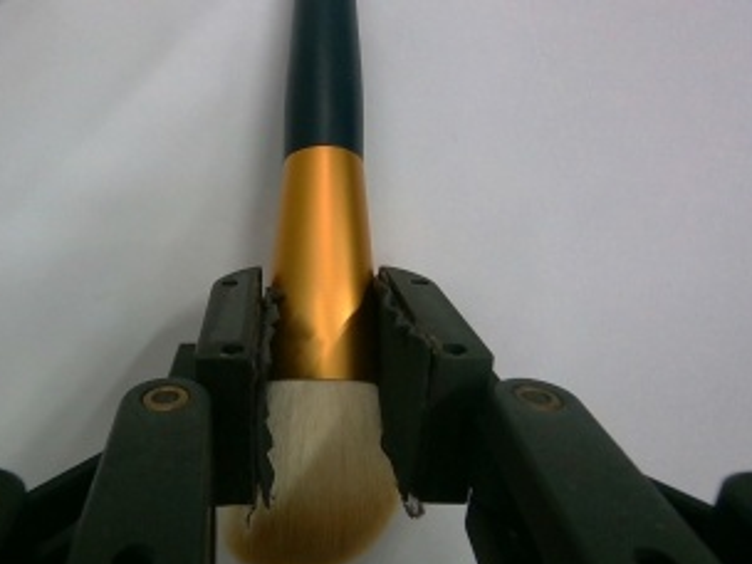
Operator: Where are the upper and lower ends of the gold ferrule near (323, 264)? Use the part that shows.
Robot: (318, 147) and (328, 379)
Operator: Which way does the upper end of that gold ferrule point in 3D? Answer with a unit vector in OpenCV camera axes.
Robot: [-0.07, -0.97, 0.24]
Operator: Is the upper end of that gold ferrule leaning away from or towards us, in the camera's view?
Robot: away
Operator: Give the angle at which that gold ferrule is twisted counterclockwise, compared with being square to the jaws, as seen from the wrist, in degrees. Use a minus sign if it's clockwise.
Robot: 1
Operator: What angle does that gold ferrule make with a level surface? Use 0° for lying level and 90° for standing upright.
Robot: 0 degrees
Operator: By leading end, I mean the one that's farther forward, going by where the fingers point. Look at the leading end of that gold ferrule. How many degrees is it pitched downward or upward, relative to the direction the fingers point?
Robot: up by 60 degrees
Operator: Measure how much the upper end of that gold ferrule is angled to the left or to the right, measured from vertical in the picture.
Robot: left by 3 degrees
